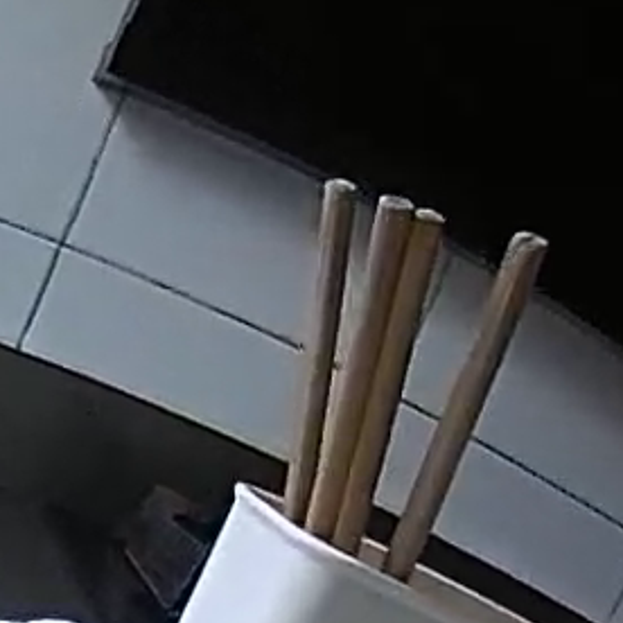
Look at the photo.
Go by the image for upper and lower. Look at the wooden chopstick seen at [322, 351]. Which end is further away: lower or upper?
the lower end
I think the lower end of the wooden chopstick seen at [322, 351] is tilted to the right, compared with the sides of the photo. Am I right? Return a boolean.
false
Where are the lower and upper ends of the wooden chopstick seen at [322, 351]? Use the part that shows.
[295, 524] and [344, 179]
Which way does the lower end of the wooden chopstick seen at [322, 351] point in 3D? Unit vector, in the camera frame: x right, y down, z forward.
[-0.15, 0.92, 0.37]
